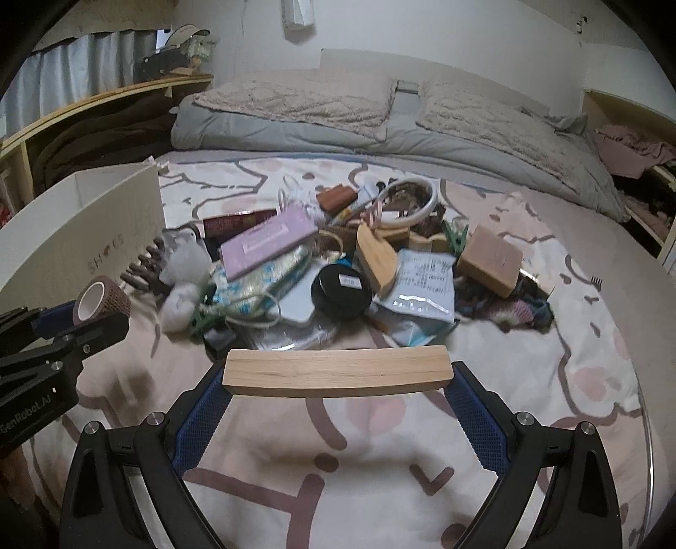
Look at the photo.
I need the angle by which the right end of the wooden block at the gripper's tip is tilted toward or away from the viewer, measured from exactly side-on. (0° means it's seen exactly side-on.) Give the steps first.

Ends: right (452, 367); left (223, 371)
Axis, left to right (right, down, forward): [1.00, 0.00, 0.04]
Result: 3 degrees away from the viewer

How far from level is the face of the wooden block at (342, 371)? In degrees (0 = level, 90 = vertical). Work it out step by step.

Normal (right, down, forward): [0.03, -0.69, -0.72]
Up: [0.04, -0.77, -0.64]
Result: 7 degrees

